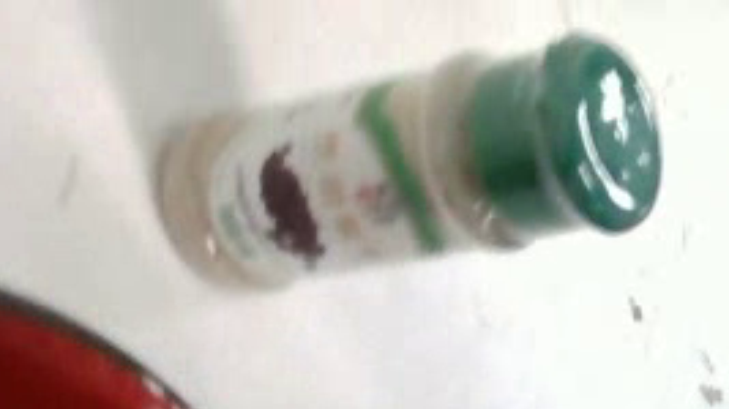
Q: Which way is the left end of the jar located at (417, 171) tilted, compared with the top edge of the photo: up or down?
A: down
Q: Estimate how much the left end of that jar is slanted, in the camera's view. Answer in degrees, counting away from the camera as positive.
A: 35
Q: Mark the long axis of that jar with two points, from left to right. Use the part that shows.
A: (167, 226) and (655, 118)
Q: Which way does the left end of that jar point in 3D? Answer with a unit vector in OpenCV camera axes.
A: x=-0.78, y=0.20, z=0.59
